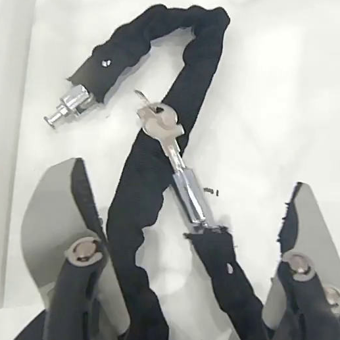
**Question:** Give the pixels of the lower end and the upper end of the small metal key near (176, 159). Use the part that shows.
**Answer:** (204, 230) and (146, 86)

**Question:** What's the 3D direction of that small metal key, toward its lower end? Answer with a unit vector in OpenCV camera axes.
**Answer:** x=0.37, y=0.92, z=-0.15

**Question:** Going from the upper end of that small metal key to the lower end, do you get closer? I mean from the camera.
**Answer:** yep

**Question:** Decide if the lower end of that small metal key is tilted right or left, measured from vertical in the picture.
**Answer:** right

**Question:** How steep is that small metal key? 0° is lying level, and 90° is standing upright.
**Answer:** 5 degrees

